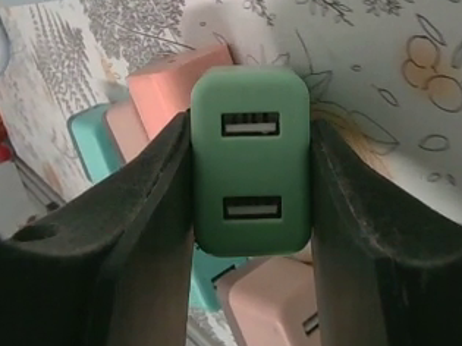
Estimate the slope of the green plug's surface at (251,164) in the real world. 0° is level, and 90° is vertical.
62 deg
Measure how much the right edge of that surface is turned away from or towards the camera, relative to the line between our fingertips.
3 deg away from the camera
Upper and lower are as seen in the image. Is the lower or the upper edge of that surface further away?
the lower edge
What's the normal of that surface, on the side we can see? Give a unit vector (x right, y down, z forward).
[-0.01, 0.19, -0.98]
